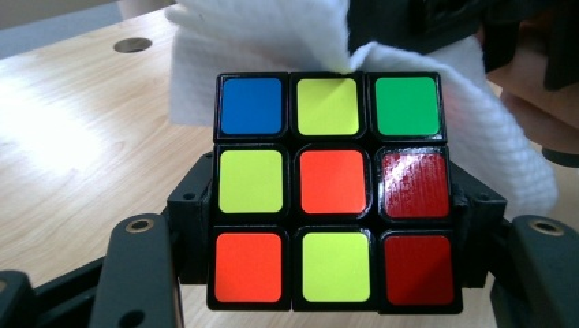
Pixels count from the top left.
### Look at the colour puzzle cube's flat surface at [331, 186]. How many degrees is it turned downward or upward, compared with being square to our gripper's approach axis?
28 deg up

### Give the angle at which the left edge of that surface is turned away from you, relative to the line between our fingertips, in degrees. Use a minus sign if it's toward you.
3

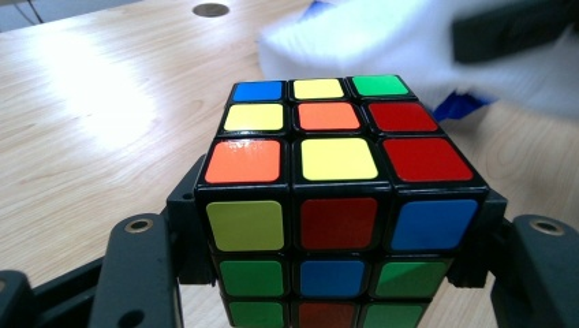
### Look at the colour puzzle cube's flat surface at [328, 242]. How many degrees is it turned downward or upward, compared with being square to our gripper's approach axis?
13 deg down

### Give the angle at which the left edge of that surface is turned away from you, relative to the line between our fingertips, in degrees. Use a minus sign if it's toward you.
2

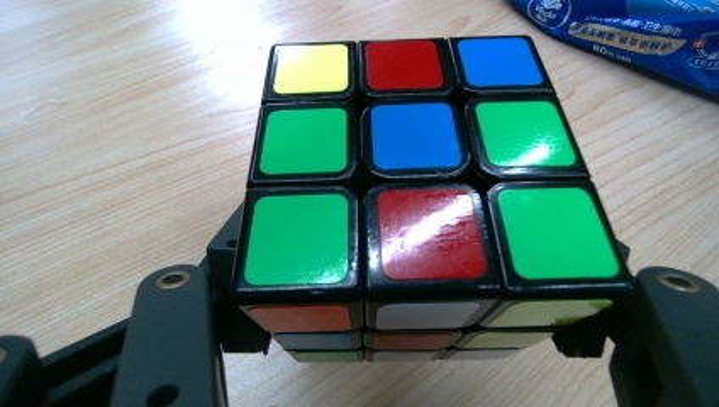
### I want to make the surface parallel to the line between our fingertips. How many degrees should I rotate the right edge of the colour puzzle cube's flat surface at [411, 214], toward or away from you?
turn it 2 deg away from me

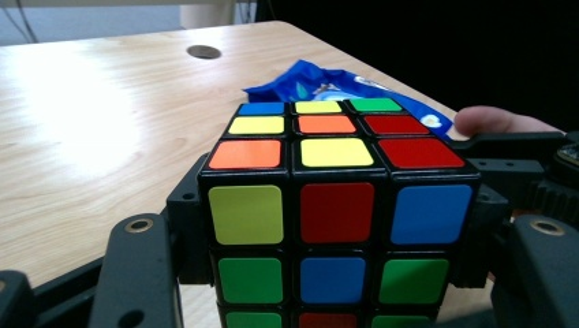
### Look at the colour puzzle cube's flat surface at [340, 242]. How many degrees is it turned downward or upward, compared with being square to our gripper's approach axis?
6 deg down

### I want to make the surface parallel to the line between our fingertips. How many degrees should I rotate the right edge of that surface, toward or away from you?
turn it 2 deg away from me

